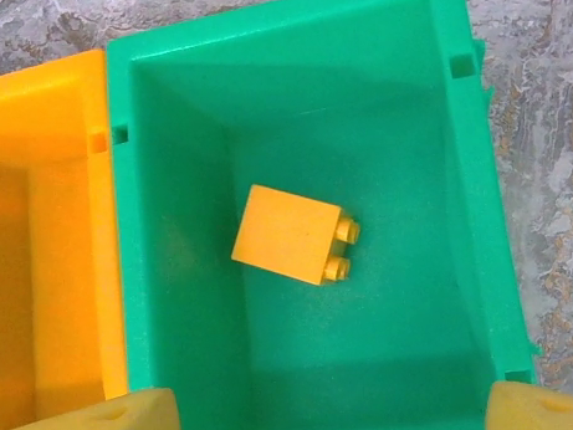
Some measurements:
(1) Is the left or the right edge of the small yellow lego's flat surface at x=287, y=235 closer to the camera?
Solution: The right edge.
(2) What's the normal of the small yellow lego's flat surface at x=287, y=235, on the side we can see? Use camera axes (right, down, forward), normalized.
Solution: x=-0.27, y=-0.09, z=-0.96
